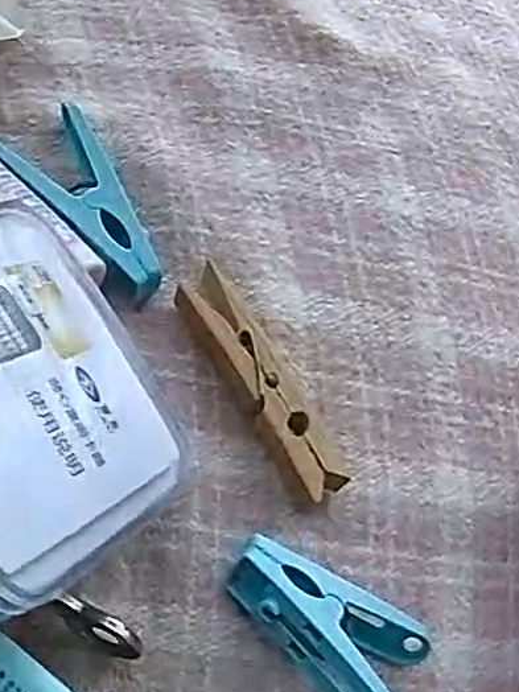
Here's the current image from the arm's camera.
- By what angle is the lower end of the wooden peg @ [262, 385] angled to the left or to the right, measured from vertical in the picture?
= 31° to the right.
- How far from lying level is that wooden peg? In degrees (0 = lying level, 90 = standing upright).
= 1°.
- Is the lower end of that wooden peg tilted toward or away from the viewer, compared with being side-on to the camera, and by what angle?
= 11° toward the viewer.
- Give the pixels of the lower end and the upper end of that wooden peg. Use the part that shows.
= [325, 502] and [190, 274]
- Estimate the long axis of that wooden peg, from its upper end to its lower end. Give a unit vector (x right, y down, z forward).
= (0.55, 0.81, -0.22)
